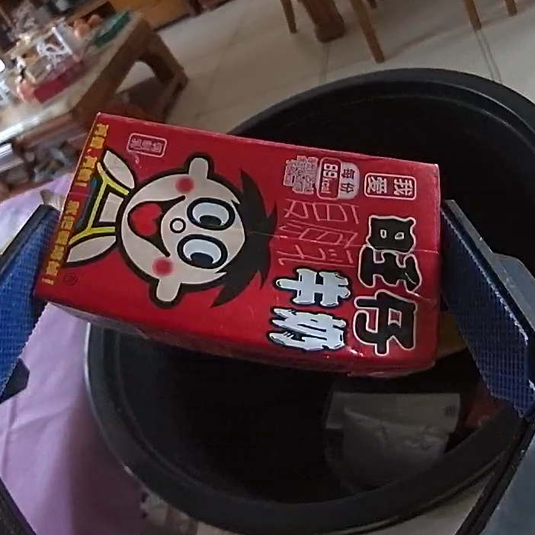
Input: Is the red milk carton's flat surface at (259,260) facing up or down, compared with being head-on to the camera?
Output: up
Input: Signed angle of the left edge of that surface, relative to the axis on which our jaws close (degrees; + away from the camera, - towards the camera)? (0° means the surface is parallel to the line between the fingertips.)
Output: 0
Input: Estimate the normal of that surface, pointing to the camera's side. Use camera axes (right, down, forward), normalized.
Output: x=0.07, y=-0.22, z=-0.97
